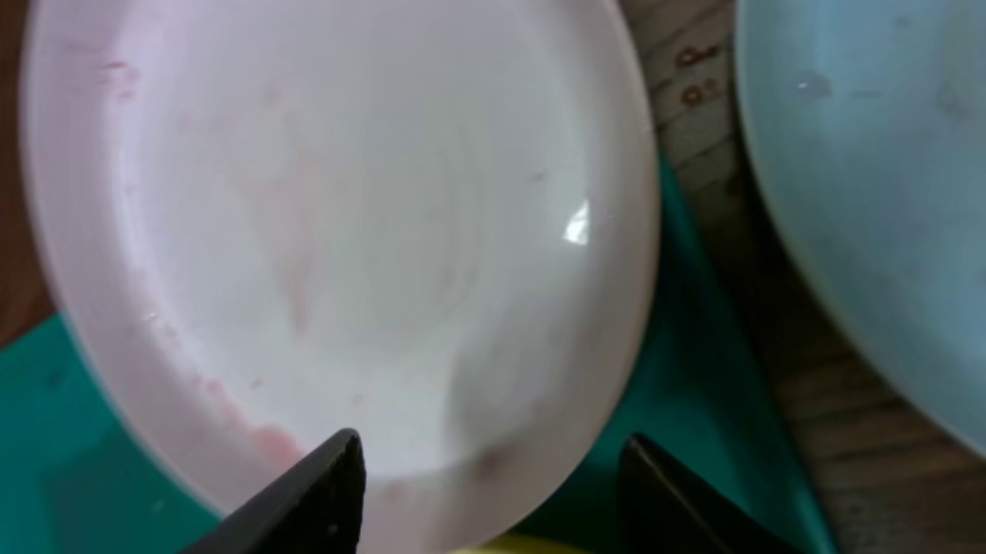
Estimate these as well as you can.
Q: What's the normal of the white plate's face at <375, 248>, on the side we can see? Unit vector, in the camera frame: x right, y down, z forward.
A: (-0.34, 0.15, -0.93)
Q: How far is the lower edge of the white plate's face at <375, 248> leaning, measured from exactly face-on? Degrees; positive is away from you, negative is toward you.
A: 7
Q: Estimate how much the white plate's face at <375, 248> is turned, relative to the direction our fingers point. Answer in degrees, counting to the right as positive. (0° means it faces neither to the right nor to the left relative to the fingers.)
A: -20
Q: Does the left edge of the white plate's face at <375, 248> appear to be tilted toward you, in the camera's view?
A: no
